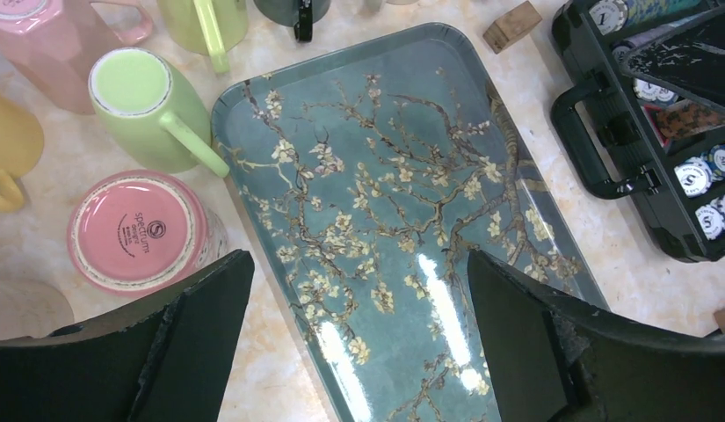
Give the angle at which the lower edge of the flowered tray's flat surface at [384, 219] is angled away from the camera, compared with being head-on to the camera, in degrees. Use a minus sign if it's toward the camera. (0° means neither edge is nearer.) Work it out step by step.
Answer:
Normal (right, down, forward): [0.19, -0.19, -0.96]
Result: -10
